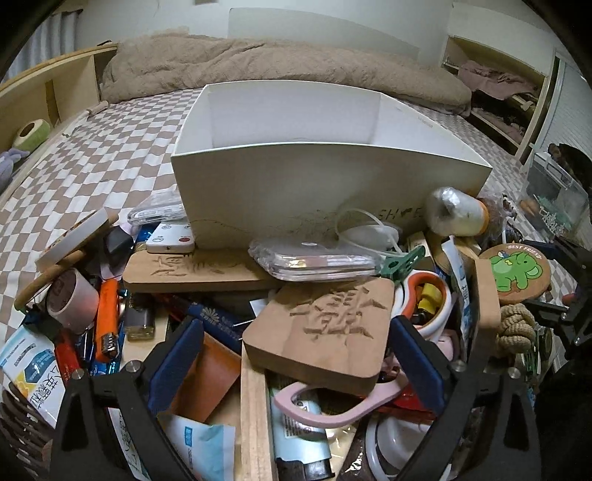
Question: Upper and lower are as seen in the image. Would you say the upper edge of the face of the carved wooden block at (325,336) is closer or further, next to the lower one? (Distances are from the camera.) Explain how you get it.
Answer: Normal (right, down, forward): [-0.08, -0.89, -0.44]
Result: further

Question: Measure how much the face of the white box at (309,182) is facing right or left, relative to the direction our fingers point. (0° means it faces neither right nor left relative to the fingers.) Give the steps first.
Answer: Normal (right, down, forward): [0.25, 0.70, -0.67]
Fingers: [-0.02, -0.21, 0.98]
Result: right by 16°

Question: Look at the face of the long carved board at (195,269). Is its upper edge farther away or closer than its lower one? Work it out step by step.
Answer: Normal (right, down, forward): [0.17, -0.87, -0.46]
Result: farther away

